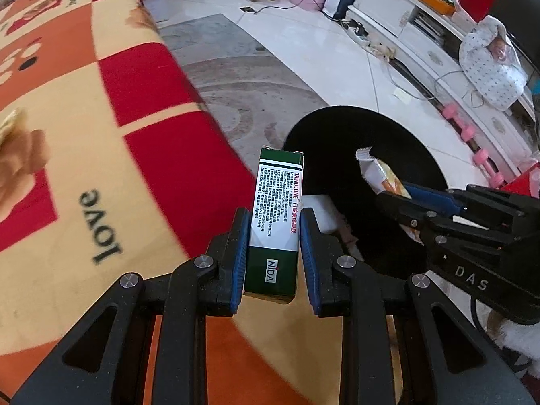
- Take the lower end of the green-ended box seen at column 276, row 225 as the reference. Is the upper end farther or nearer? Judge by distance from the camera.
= farther
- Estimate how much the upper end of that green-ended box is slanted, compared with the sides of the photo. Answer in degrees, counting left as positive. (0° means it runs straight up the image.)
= -5
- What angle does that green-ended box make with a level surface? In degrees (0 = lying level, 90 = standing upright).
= 7°
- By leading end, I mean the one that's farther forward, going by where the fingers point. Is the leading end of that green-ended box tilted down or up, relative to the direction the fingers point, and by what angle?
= 47° up
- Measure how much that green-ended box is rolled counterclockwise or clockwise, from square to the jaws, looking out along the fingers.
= 7° clockwise
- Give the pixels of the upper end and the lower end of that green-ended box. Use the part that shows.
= column 282, row 148 and column 269, row 302
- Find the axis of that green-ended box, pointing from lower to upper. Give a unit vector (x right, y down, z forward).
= [0.09, -0.95, 0.29]
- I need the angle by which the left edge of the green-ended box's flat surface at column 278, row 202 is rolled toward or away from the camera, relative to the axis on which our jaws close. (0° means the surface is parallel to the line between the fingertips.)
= 8° toward the camera
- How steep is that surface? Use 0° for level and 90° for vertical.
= 6°
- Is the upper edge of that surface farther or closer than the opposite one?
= farther
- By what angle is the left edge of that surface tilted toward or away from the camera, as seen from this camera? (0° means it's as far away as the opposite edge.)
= 10° toward the camera
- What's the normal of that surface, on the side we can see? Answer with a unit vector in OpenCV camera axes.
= [0.14, -0.32, -0.94]
